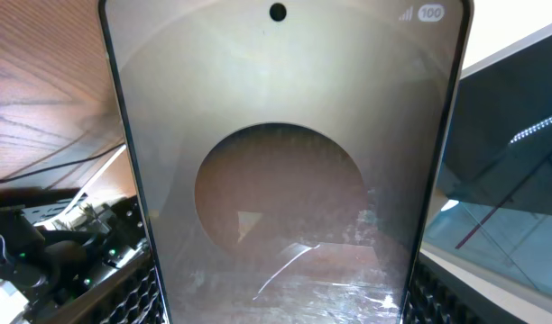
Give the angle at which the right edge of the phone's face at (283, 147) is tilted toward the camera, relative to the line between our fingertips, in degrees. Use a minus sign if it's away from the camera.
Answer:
2
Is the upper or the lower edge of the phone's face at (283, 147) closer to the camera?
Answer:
the upper edge
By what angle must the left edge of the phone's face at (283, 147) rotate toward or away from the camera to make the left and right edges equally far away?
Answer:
turn it toward the camera by 4°
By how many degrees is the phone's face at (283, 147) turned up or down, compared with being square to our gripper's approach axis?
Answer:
up by 5°
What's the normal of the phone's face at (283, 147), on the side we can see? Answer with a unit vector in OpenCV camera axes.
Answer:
x=-0.09, y=0.36, z=-0.93
